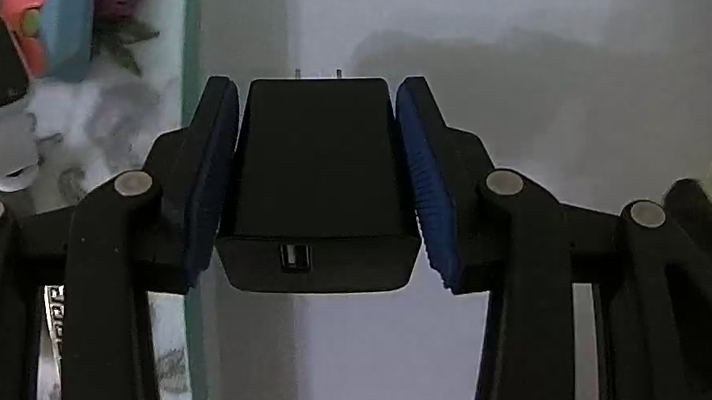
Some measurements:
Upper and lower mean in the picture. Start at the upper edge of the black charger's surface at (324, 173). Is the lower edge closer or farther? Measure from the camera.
Closer
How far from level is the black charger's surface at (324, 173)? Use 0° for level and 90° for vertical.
41°
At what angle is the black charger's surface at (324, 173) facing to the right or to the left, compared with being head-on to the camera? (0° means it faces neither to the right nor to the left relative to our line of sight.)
0°
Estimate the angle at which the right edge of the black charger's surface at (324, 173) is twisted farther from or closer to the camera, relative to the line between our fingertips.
Closer by 1°
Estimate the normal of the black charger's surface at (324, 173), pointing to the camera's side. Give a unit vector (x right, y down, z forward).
x=0.05, y=-0.59, z=-0.81
